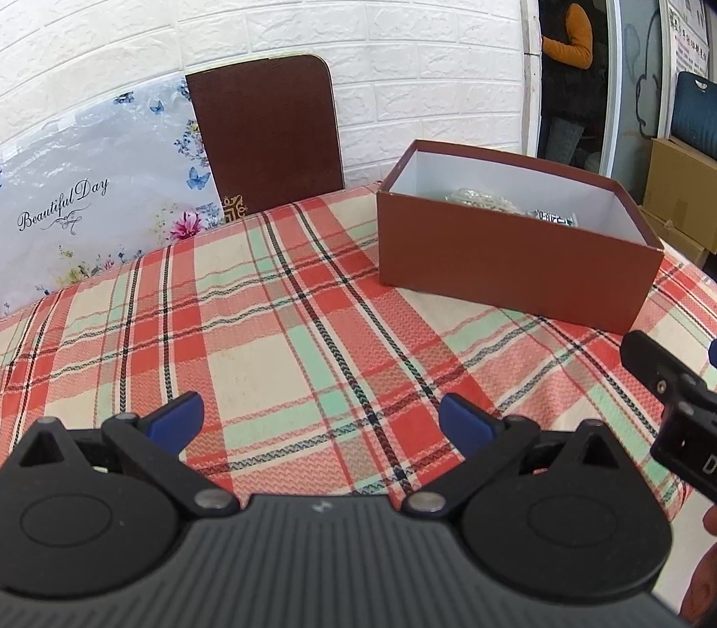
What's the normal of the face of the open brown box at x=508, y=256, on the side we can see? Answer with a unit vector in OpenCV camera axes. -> (-0.34, 0.68, -0.65)
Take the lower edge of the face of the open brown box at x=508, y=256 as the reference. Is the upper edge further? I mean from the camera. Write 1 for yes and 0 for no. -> 0
